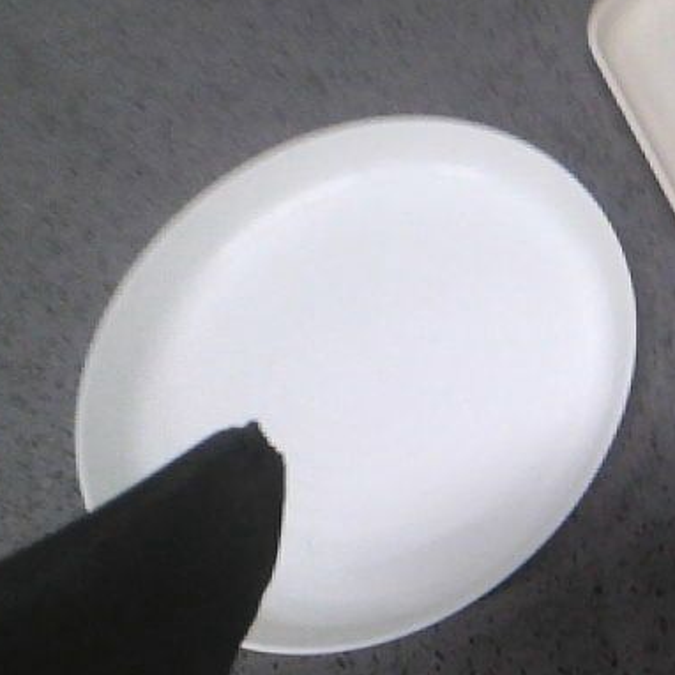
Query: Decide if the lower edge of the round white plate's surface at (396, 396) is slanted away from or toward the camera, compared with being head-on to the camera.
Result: toward
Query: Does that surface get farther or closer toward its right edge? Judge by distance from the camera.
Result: closer
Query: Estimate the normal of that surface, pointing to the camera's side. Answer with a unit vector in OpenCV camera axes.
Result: (-0.41, -0.44, -0.80)
